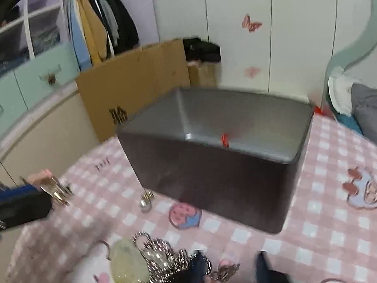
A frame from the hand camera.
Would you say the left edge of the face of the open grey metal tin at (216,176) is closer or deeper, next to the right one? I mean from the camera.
deeper
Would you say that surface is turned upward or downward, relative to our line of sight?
downward
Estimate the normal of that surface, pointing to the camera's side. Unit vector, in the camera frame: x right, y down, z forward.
[-0.55, 0.53, -0.65]
